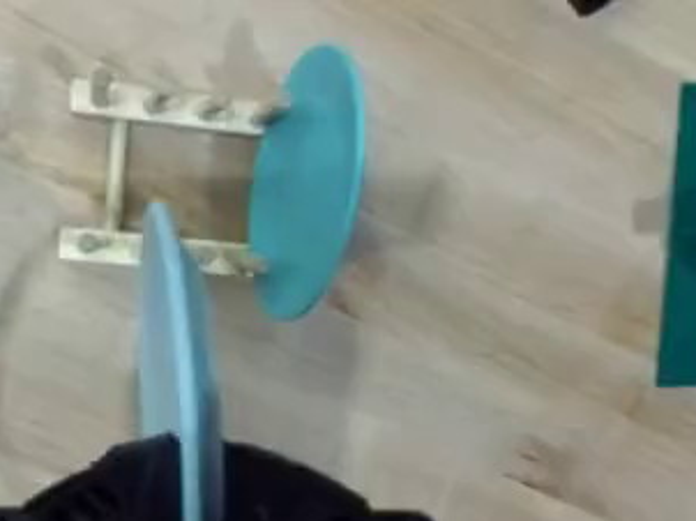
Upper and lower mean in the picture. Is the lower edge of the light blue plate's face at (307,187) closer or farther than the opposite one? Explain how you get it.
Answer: Normal (right, down, forward): x=-0.89, y=-0.11, z=-0.44
Result: closer
